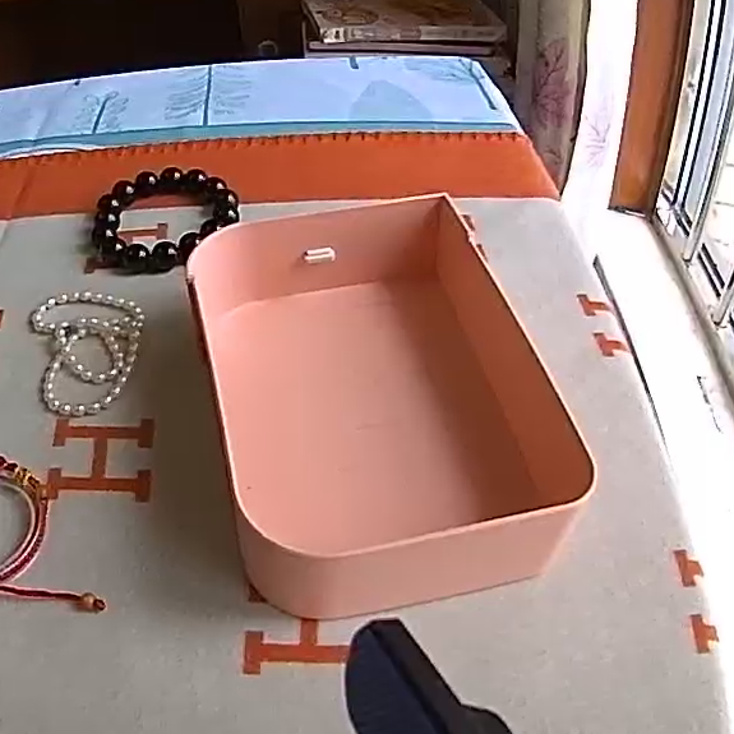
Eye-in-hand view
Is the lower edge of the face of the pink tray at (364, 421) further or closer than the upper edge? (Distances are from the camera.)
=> closer
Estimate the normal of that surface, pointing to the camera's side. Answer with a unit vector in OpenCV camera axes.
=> x=0.06, y=-0.69, z=-0.72
